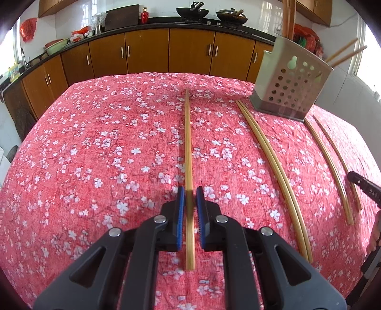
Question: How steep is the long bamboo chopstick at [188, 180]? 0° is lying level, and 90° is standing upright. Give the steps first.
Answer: Ends: lower [190, 270]; upper [187, 89]
Axis, upper to lower (right, down, forward): [0.02, 0.78, -0.63]
Up: [0.09, -0.62, -0.78]
Result: 0 deg

